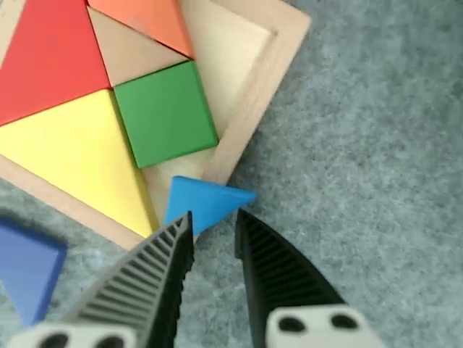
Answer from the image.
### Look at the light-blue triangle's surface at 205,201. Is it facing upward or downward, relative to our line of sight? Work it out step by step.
Normal (right, down, forward): x=-0.16, y=0.14, z=-0.98
Result: Down

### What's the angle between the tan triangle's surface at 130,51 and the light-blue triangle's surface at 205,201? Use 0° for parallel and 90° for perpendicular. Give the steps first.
Normal (right, down, forward): x=-0.10, y=0.10, z=-0.99
Other normal: x=-0.16, y=0.14, z=-0.98
Result: 4 degrees

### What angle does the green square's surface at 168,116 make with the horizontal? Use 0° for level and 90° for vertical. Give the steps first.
Normal (right, down, forward): x=-0.13, y=0.11, z=-0.99
Up: x=-0.09, y=0.12, z=-0.99
Result: 3 degrees

